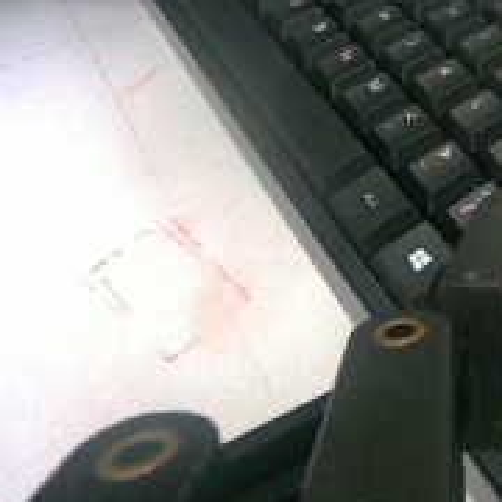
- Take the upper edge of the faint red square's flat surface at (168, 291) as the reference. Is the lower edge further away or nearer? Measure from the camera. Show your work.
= Normal (right, down, forward): x=-0.40, y=-0.55, z=-0.73
Result: Nearer.
